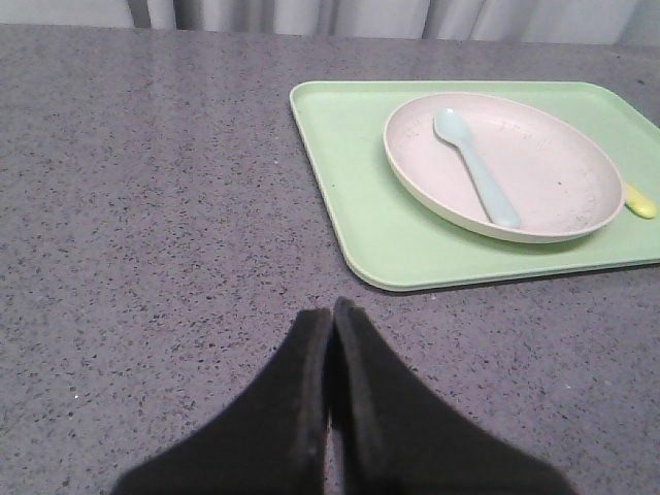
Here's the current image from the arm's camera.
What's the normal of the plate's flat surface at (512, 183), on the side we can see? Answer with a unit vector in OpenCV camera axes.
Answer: (0.11, -0.69, -0.72)
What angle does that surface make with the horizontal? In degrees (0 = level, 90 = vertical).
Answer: 1°
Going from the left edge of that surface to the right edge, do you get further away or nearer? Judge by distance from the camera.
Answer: further away
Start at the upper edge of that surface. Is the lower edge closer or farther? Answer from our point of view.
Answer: closer
